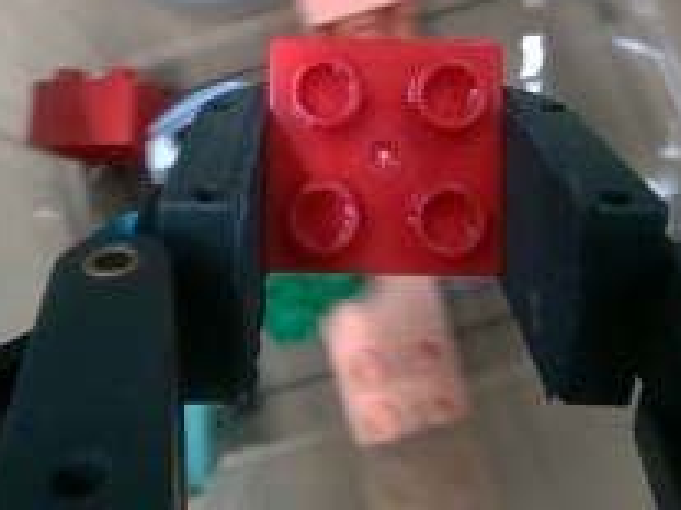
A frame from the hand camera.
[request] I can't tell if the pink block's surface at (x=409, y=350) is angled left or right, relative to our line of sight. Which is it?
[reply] Right.
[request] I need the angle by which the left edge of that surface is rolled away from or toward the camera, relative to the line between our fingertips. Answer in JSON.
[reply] {"direction": "toward", "degrees": 8}
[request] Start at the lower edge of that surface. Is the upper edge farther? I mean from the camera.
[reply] No.
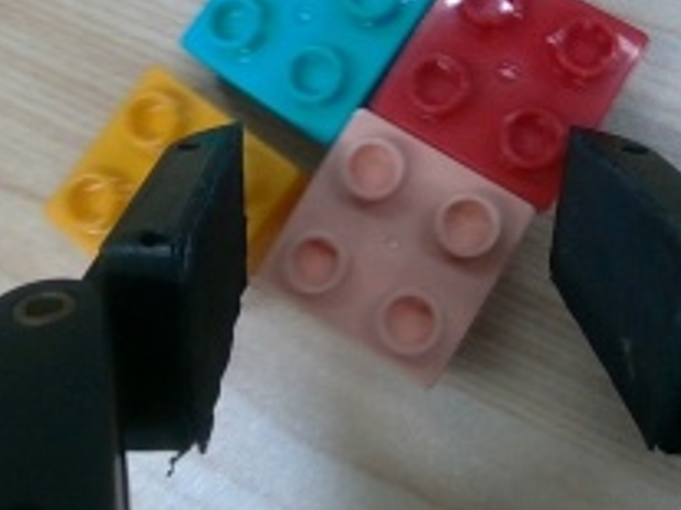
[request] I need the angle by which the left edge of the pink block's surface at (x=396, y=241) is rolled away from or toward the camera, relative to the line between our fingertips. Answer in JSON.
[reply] {"direction": "away", "degrees": 7}
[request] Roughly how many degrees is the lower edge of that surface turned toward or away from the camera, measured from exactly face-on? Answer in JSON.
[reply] {"direction": "toward", "degrees": 2}
